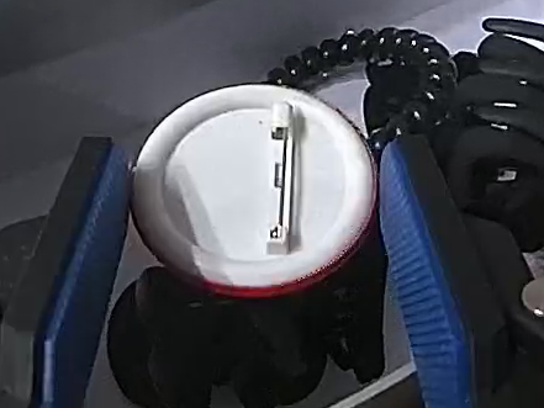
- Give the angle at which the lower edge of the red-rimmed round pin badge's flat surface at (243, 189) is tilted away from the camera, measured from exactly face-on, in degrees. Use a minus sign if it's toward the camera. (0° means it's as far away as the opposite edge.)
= -25
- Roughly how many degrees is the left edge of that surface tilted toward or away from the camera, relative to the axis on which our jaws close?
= away by 2 degrees
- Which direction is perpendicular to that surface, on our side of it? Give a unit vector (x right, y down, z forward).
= (0.01, -0.41, -0.91)
